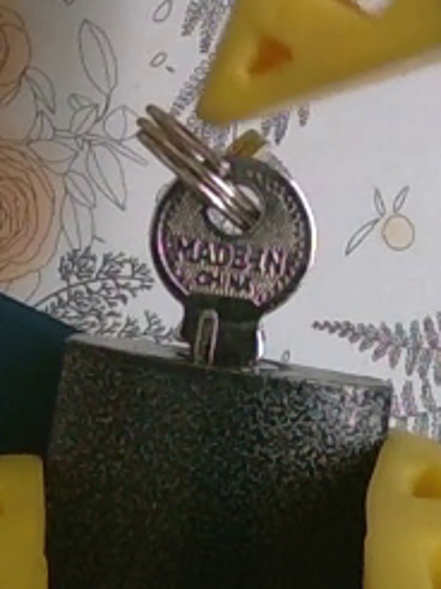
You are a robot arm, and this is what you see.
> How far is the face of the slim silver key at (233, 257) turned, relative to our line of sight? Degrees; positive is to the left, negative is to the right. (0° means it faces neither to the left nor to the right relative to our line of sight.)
-3
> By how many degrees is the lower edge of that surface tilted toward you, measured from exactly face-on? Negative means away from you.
2
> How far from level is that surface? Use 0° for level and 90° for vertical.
5°.
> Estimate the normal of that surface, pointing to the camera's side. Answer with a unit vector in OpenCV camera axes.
[0.04, 0.01, -1.00]
